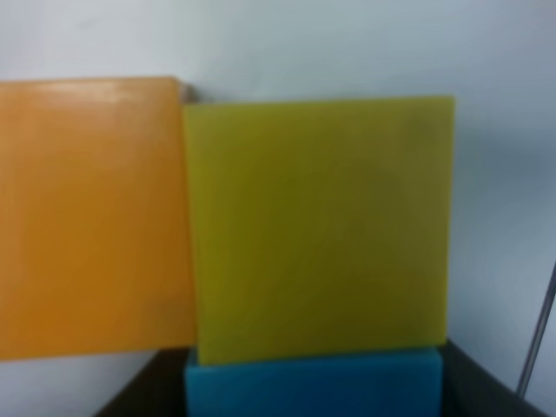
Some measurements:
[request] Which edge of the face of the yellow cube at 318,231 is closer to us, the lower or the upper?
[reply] upper
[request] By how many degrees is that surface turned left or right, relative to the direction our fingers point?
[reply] right by 4 degrees
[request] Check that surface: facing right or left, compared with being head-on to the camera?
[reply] right
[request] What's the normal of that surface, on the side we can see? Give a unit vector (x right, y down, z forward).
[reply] x=0.10, y=0.22, z=-0.97
